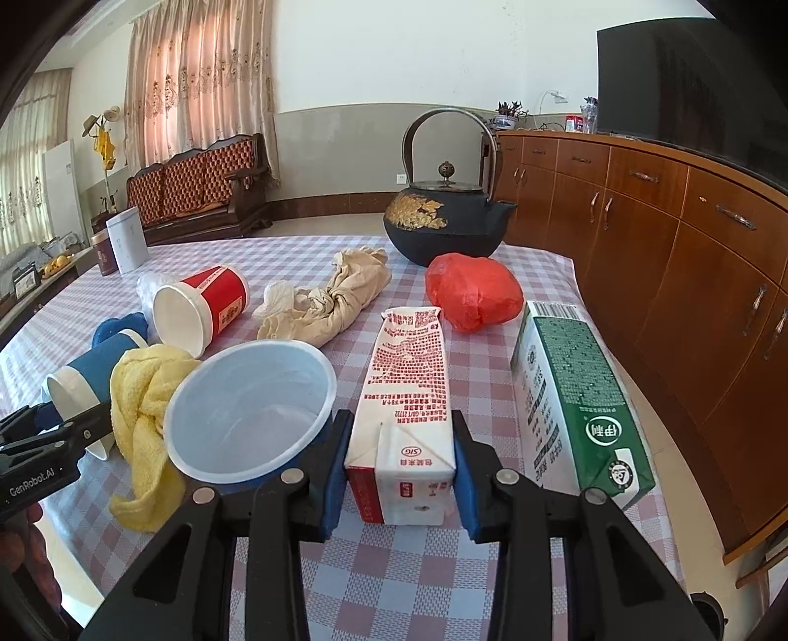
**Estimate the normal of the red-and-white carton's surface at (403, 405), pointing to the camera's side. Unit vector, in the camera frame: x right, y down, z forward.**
x=-0.07, y=-0.86, z=-0.50

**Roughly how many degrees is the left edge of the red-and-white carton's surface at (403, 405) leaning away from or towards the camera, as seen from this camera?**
4 deg away from the camera

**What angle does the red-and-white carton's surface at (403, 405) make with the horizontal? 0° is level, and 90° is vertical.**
4 deg

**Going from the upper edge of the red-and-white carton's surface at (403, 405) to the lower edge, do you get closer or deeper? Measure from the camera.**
closer

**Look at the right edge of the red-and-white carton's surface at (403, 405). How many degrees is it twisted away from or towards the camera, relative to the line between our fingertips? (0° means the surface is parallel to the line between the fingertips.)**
4 deg towards the camera

